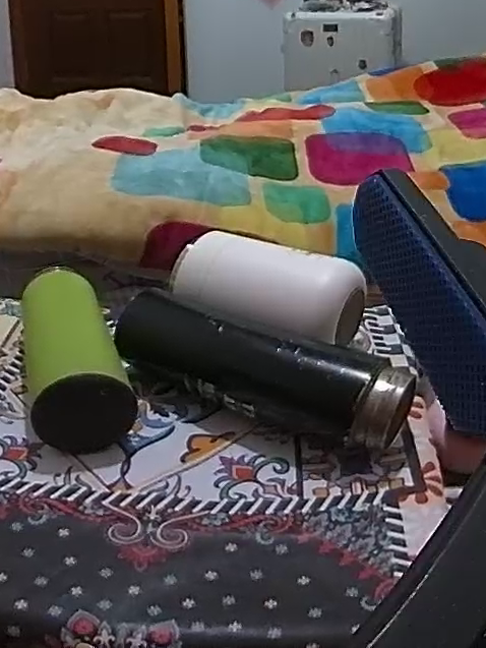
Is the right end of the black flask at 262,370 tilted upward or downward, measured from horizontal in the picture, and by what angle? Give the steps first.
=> Ends: right 408,414; left 118,315
Result: Down by 19 degrees.
